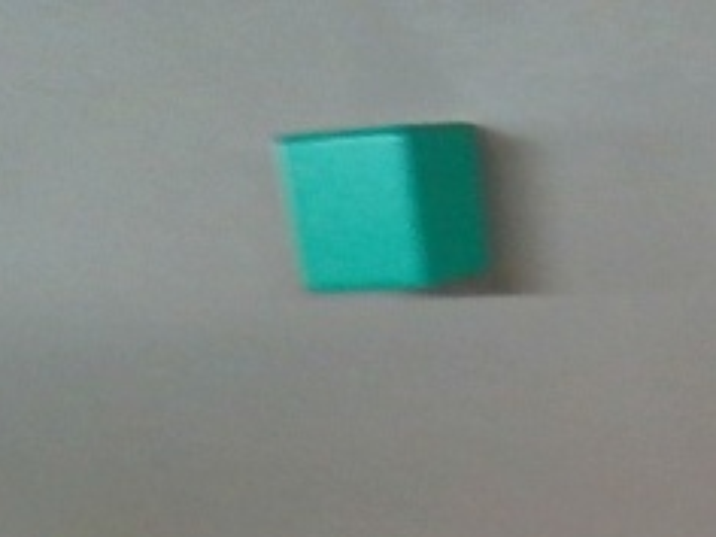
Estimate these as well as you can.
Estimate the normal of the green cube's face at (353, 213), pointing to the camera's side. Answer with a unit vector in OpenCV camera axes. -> (-0.49, 0.13, -0.86)
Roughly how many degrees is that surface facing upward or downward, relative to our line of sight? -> 6 degrees down
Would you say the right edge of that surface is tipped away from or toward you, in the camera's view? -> toward
